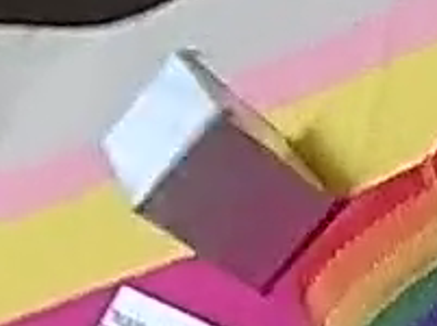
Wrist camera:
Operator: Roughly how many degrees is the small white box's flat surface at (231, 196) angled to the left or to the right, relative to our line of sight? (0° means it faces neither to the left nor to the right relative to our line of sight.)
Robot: right by 16°
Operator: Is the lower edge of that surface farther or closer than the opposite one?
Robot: farther
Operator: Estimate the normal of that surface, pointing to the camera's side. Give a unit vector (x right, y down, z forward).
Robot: [0.23, 0.46, -0.86]
